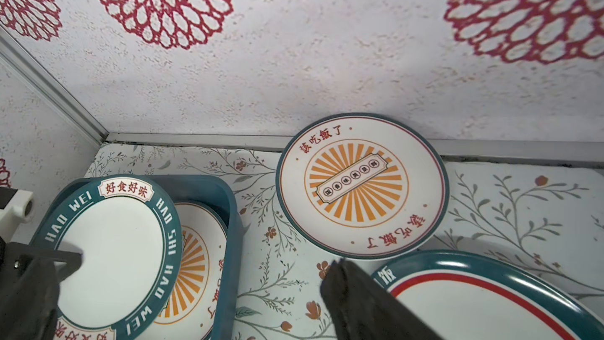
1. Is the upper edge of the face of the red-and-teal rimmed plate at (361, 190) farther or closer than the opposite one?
Farther.
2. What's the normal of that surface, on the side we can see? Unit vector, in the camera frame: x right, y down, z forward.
x=-0.20, y=-0.50, z=-0.84
